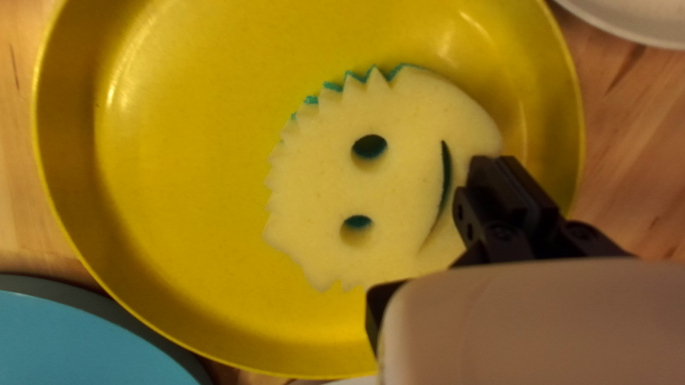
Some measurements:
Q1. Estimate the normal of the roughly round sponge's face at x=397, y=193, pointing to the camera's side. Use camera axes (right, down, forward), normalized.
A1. [0.01, 0.32, -0.95]

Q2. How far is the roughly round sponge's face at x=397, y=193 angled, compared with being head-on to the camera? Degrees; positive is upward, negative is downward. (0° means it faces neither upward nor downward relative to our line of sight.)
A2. -19

